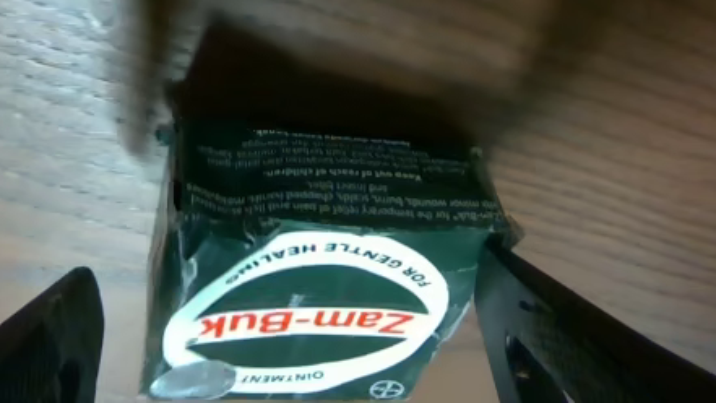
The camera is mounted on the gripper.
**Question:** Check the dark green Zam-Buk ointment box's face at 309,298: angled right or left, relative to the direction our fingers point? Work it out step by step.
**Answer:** Normal (right, down, forward): x=0.26, y=0.65, z=-0.72
Fingers: x=-0.13, y=-0.56, z=0.81
Result: Right.

